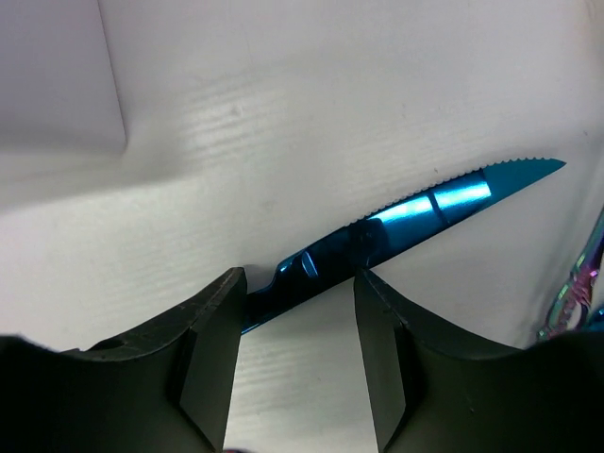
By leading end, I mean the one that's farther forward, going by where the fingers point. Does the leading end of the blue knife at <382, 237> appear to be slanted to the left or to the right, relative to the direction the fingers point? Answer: To the right
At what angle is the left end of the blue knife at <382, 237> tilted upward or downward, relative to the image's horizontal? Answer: Downward by 27 degrees
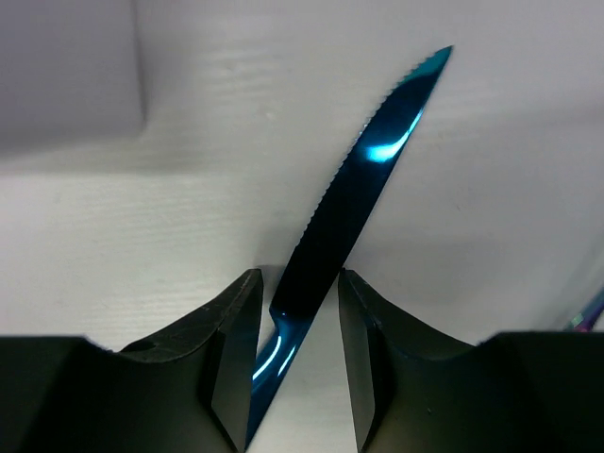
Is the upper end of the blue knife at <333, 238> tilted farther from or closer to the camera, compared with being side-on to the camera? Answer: Closer to the camera
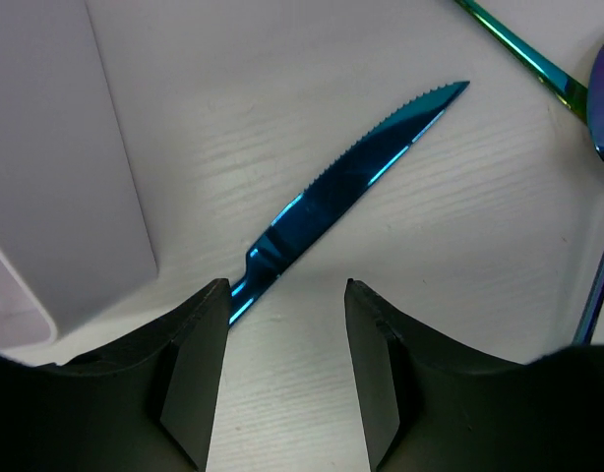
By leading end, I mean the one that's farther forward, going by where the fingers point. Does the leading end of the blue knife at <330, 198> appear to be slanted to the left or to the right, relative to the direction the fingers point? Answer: To the right
